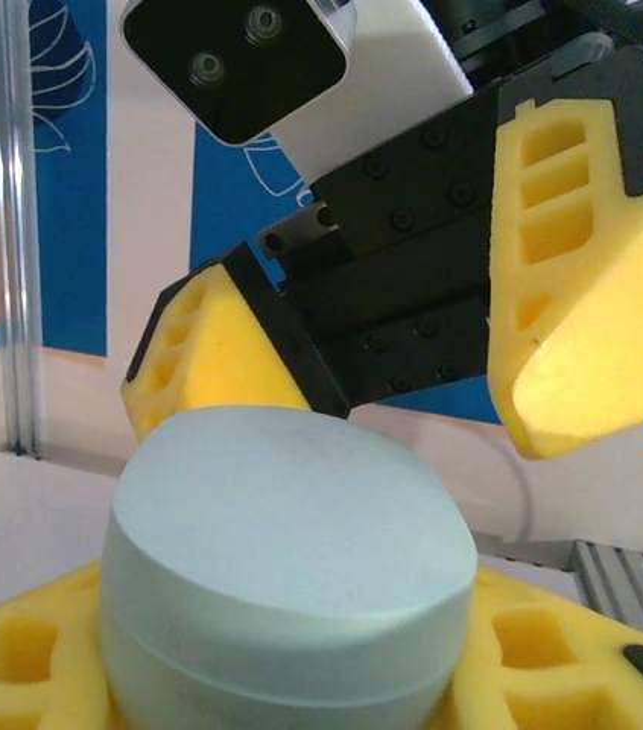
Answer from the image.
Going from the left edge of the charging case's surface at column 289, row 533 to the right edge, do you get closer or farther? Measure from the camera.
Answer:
farther
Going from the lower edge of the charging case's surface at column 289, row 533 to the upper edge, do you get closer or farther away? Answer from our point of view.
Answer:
farther away
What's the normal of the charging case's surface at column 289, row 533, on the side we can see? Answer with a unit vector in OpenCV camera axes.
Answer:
[0.18, -0.93, -0.32]
